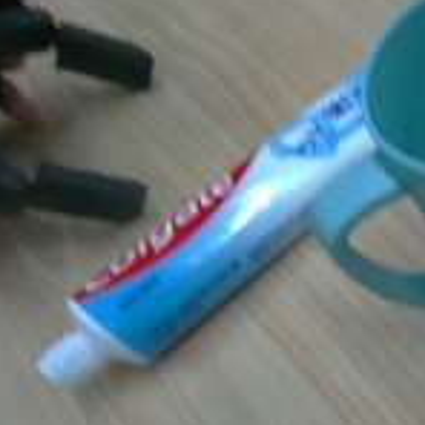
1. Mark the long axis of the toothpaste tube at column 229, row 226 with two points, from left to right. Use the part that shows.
column 55, row 383 and column 377, row 92
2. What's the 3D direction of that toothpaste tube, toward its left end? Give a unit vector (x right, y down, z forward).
[-0.70, 0.70, -0.12]
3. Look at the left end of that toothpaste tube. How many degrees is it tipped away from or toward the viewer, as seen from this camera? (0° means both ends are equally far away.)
toward by 7°
